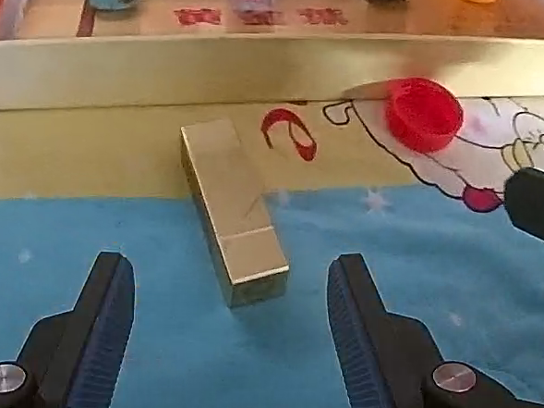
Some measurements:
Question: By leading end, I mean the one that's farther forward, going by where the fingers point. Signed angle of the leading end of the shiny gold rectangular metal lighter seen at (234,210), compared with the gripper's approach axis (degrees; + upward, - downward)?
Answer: 33

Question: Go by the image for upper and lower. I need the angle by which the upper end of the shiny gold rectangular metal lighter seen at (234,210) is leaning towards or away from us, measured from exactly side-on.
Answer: 32° away from us.

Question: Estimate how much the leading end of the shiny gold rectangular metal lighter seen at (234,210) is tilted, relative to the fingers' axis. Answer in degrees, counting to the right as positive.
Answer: -18

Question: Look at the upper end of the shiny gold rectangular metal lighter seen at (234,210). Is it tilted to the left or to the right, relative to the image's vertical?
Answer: To the left.

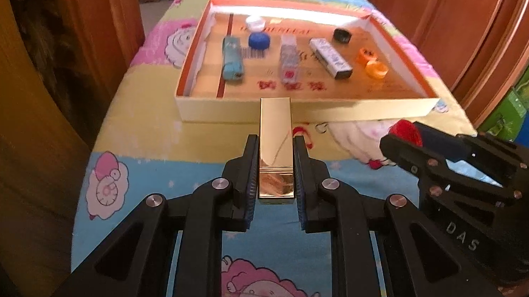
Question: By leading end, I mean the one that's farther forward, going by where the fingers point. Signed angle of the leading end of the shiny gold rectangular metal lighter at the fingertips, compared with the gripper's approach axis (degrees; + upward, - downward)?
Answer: 36

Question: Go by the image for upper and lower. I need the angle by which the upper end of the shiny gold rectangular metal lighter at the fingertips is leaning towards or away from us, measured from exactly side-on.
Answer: 22° away from us.

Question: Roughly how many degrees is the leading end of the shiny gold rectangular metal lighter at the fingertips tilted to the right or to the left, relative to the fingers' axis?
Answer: 1° to the left.

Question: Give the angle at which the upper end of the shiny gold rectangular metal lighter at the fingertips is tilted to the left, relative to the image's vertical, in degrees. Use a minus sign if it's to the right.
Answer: 1

